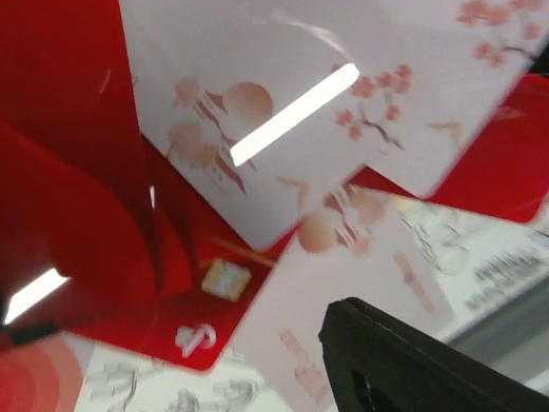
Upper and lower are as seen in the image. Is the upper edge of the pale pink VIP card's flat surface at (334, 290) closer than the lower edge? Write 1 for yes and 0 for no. 1
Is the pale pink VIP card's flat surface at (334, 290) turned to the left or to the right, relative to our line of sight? To the right.
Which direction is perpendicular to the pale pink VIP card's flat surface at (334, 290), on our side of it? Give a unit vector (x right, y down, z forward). x=0.46, y=0.43, z=-0.78
